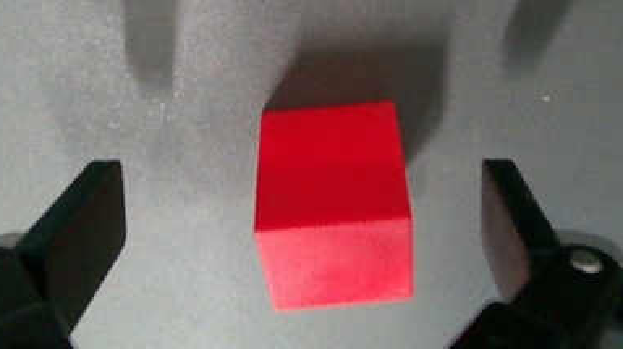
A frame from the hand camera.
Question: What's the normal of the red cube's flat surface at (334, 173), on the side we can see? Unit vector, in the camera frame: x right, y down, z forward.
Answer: x=-0.11, y=-0.60, z=-0.79

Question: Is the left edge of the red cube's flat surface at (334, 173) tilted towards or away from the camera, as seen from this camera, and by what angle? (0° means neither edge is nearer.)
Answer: Away from the camera by 6 deg

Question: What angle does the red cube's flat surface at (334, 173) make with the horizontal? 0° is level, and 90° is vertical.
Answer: 90 deg

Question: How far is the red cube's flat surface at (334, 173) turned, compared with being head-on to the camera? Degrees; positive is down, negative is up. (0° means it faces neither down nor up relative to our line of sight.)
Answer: -37

